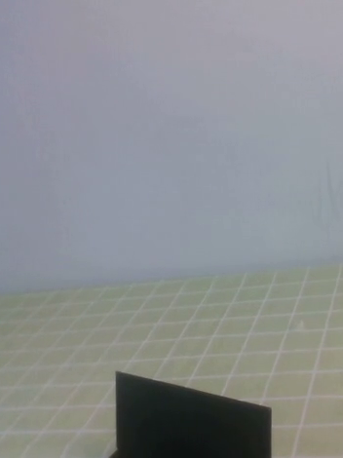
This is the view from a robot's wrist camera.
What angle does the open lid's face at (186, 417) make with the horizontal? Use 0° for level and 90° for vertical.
64 degrees

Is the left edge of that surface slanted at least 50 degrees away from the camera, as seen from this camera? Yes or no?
no

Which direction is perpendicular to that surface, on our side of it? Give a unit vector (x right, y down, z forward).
(-0.67, 0.00, -0.74)

